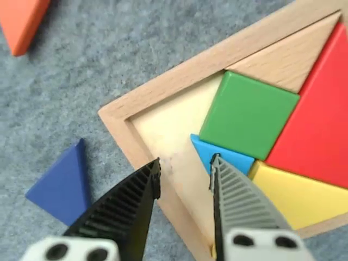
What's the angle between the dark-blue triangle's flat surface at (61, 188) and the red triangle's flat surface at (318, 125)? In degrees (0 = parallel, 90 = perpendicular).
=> 2°.
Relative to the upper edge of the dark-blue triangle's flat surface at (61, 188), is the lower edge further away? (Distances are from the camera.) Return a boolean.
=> True
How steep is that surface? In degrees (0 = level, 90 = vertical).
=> 1°.
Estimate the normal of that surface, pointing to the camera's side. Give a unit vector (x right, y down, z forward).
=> (-0.03, 0.42, -0.91)
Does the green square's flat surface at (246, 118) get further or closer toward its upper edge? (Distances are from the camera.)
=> Closer.
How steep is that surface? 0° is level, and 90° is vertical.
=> 2°.
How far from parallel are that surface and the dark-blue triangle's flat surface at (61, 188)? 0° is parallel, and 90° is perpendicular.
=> 2°.
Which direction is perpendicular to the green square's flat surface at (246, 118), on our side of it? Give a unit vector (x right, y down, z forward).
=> (-0.06, 0.43, -0.90)
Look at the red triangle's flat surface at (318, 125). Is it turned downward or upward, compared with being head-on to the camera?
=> Down.
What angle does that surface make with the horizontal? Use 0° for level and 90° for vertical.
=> 1°.
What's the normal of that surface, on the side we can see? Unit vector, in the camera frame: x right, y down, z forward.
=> (-0.05, 0.40, -0.91)
